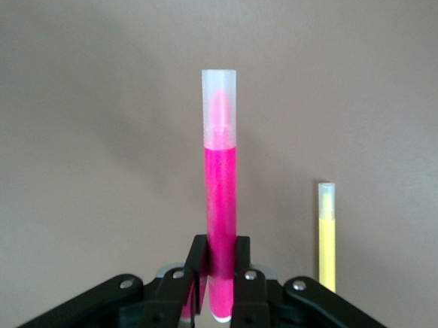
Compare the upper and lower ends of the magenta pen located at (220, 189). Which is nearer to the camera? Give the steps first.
Ends: upper (218, 70); lower (223, 322)
Axis, lower to upper (right, down, forward): [-0.02, -0.96, -0.27]
Result: upper
